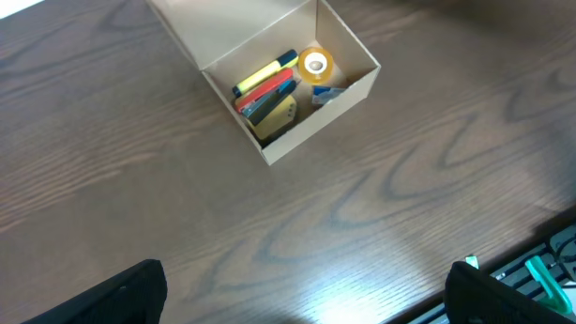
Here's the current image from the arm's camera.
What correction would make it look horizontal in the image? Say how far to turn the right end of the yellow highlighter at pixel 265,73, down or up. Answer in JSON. {"turn": "down", "degrees": 32}
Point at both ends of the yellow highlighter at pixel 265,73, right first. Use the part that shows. 297,53 and 233,93
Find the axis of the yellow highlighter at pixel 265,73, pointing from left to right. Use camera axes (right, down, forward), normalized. (0.84, -0.55, 0.05)
